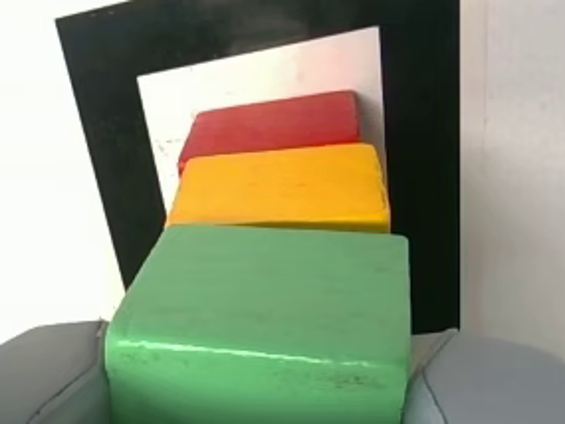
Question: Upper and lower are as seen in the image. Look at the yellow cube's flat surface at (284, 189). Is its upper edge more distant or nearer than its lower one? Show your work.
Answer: Normal (right, down, forward): x=-0.08, y=-0.91, z=-0.40
Result: More distant

